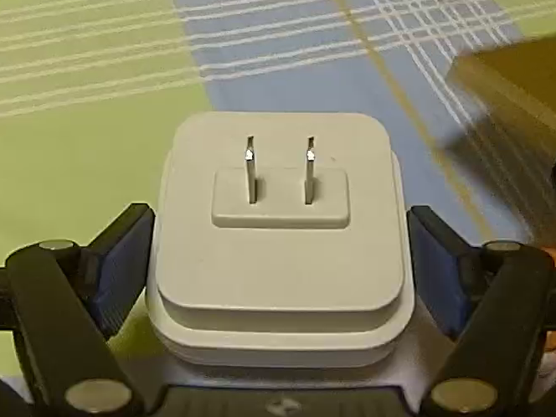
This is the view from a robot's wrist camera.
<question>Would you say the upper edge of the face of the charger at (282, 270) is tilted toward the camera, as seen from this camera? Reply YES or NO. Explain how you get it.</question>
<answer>Normal (right, down, forward): x=0.00, y=-0.51, z=-0.86
Result: NO</answer>
